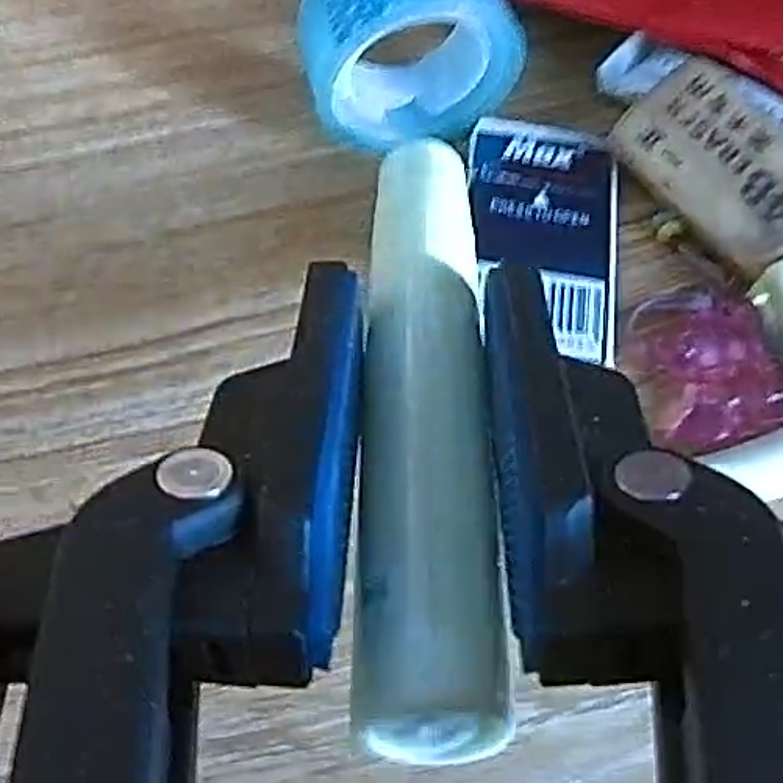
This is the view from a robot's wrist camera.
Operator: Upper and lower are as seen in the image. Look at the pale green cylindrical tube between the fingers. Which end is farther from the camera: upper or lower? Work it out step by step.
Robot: Ends: upper (421,141); lower (432,765)
Axis, lower to upper (right, down, forward): [0.02, -0.77, 0.63]
Result: the upper end
